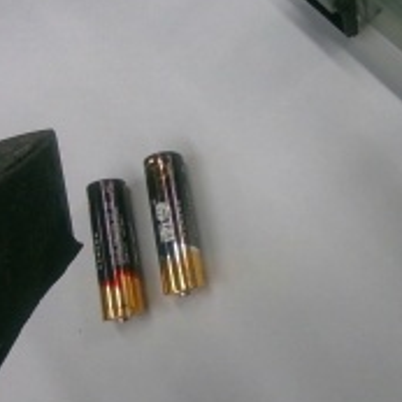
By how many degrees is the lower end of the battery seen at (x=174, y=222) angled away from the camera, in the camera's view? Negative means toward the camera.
-9
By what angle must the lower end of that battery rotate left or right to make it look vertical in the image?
Turn it left by 10°.
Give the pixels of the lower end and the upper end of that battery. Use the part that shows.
(x=187, y=293) and (x=161, y=152)
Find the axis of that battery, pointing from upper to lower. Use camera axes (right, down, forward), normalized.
(0.19, 0.96, -0.19)
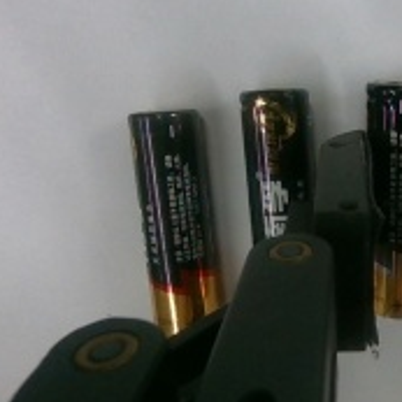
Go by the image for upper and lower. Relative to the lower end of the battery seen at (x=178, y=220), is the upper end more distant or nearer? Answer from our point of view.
Nearer.
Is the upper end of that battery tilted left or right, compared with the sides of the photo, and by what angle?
Left by 7°.
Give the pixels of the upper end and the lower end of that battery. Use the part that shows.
(x=164, y=111) and (x=193, y=330)
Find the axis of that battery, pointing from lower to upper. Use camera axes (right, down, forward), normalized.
(-0.12, -0.97, -0.20)
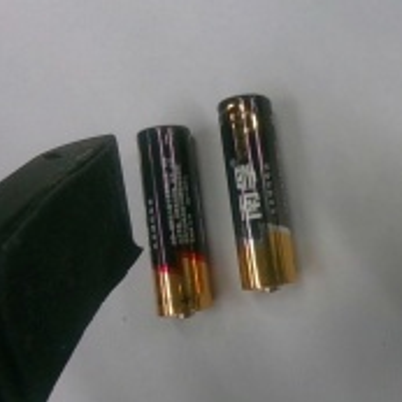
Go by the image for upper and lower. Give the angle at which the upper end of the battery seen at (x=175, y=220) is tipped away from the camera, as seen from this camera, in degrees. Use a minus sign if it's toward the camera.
3
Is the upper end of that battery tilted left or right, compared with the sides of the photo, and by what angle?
Left by 8°.
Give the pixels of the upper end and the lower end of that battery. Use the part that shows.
(x=162, y=126) and (x=188, y=316)
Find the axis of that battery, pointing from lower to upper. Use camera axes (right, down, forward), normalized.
(-0.14, -0.99, 0.07)
